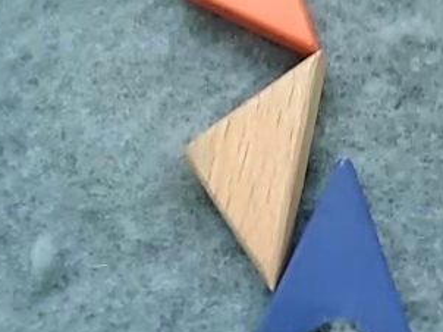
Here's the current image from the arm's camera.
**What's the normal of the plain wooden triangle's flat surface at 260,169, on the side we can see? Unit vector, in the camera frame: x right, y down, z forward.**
x=-0.33, y=-0.17, z=-0.93

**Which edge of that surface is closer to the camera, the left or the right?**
The right edge.

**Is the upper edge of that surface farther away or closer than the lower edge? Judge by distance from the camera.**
Farther away.

